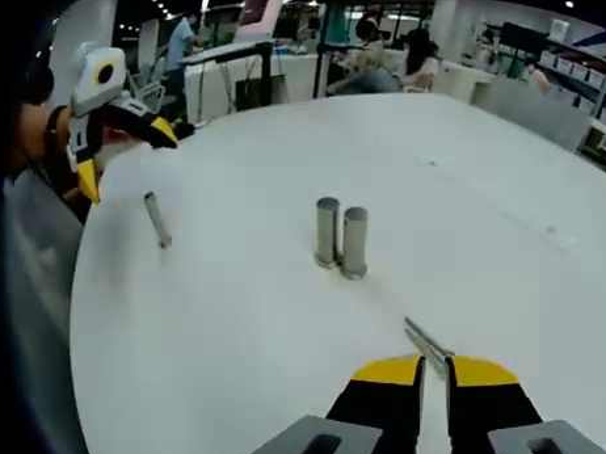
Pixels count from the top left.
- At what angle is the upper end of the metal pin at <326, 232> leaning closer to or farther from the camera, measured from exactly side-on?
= Closer by 41°.
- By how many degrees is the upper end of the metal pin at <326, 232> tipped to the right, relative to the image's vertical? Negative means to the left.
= 1
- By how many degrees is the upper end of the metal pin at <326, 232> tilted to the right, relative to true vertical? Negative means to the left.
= 2
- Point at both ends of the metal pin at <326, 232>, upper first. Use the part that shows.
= <328, 197> and <326, 268>
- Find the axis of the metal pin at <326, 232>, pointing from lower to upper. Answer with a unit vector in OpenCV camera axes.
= x=-0.04, y=-0.77, z=-0.63
